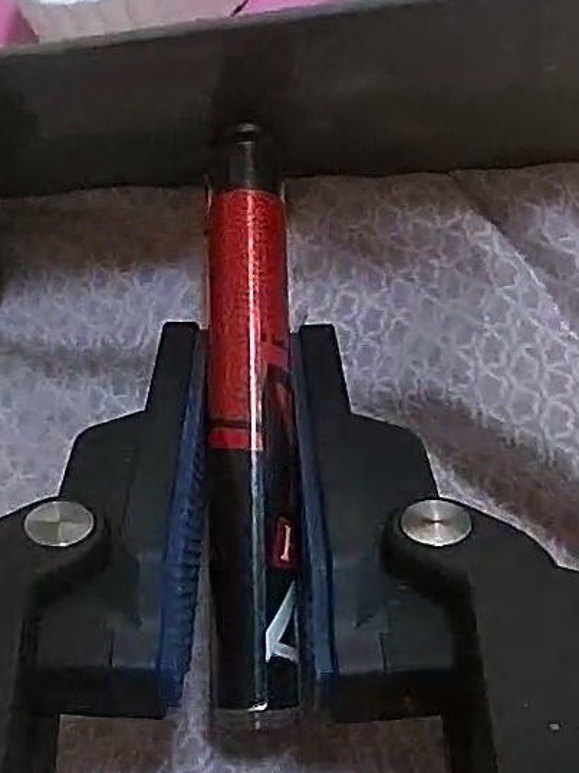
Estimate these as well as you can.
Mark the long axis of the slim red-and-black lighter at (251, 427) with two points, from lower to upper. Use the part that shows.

(253, 723) and (249, 127)

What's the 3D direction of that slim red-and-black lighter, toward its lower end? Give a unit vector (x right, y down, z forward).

(0.03, 0.93, -0.37)

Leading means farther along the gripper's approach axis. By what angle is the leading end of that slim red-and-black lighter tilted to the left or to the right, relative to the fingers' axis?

left by 1 degree

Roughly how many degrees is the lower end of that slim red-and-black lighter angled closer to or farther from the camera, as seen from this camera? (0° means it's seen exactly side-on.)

closer by 21 degrees

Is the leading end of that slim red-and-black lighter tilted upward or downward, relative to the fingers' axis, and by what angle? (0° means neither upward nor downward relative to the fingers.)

up by 36 degrees

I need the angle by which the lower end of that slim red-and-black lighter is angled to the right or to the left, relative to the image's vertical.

0 degrees

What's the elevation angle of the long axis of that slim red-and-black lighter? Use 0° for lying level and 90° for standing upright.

1 degree

